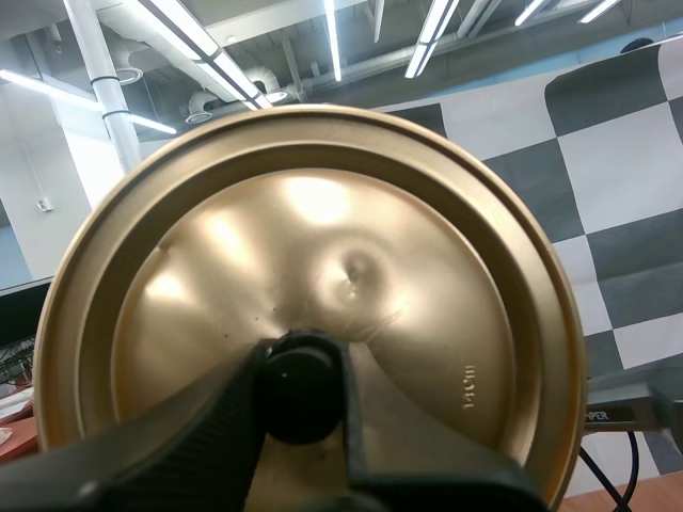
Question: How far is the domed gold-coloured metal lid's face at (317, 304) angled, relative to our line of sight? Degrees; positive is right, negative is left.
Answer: -5

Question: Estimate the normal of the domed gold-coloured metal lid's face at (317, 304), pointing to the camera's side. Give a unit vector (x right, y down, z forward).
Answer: [-0.02, -0.08, -1.00]

